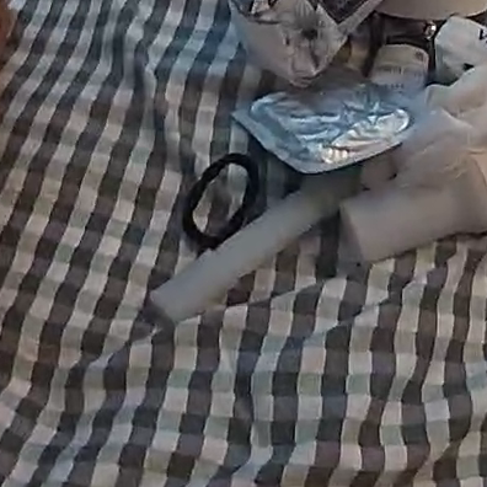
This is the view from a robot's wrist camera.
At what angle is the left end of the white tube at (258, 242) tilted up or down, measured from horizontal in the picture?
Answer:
Down by 36°.
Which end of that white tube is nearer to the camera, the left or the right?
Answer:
Left.
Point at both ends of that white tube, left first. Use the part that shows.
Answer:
(157, 314) and (358, 168)
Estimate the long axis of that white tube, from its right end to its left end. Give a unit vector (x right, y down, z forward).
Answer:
[-0.79, 0.57, -0.21]
